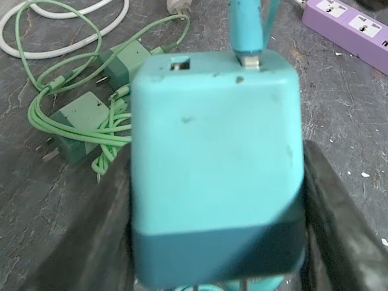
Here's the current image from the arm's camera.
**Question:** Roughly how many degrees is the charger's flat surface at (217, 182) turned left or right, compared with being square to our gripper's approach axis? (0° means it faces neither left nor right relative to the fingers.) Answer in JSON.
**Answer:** {"direction": "right", "degrees": 4}

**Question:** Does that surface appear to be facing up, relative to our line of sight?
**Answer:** no

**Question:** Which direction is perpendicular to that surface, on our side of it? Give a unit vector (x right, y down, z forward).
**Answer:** x=0.00, y=0.40, z=-0.92

